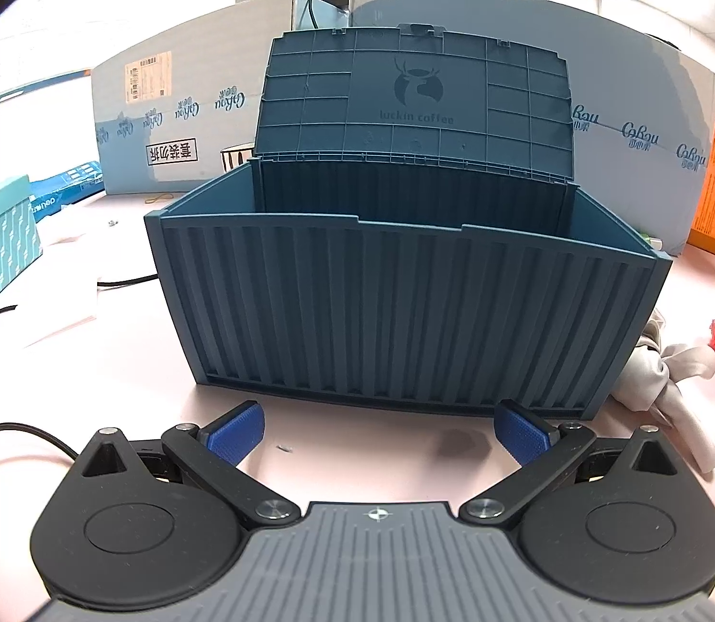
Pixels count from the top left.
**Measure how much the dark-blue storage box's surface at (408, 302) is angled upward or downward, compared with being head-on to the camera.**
33° down.

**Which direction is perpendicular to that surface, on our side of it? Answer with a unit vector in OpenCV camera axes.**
[-0.16, 0.57, -0.81]

